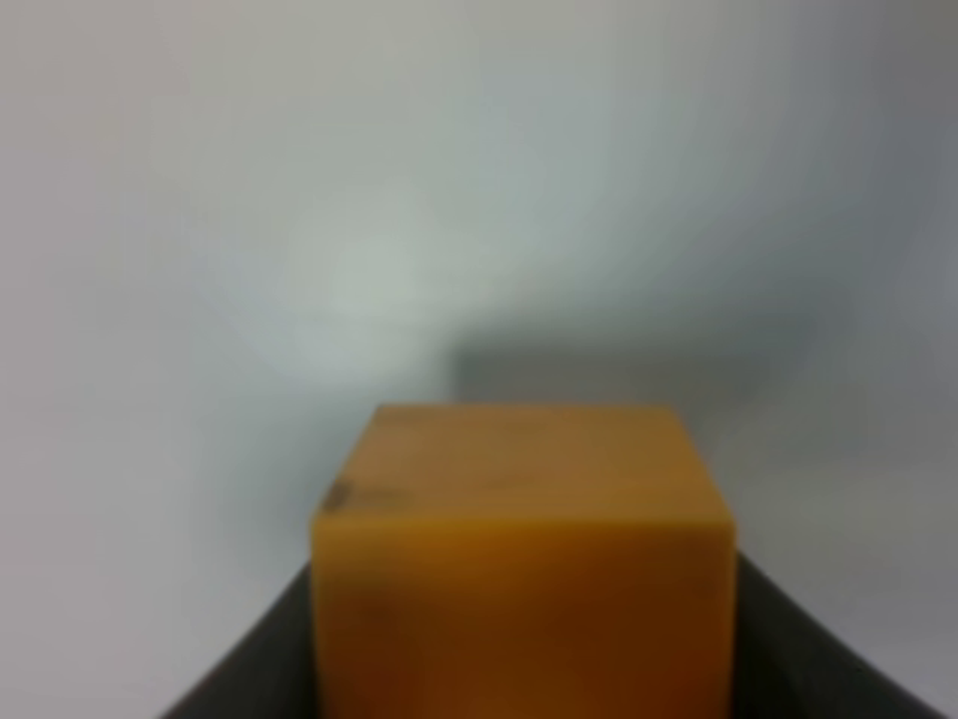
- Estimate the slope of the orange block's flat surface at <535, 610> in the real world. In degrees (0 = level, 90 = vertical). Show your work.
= Normal (right, down, forward): [-0.02, 0.20, -0.98]
Up: [-0.08, 0.18, -0.98]
Result: 4°
